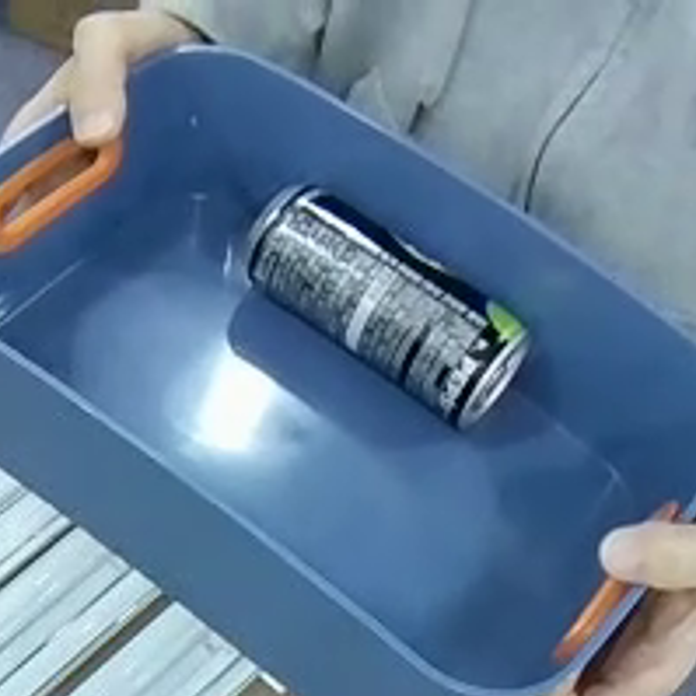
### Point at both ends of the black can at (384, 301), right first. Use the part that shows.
(505, 389) and (259, 218)

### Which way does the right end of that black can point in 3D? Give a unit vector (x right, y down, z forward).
[0.78, 0.56, -0.26]

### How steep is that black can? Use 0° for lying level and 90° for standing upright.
1°

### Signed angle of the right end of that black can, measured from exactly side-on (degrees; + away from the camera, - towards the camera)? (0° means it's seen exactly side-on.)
-15

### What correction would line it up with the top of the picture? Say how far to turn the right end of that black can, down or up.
Turn it up by 35°

